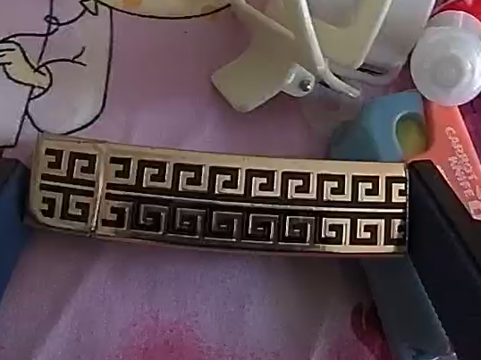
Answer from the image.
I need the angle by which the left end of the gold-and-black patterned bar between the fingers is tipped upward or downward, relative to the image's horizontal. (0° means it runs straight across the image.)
Up by 5°.

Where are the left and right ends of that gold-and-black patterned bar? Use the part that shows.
(28, 177) and (409, 212)

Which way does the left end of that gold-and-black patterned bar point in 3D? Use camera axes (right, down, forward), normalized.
[-1.00, -0.09, -0.01]

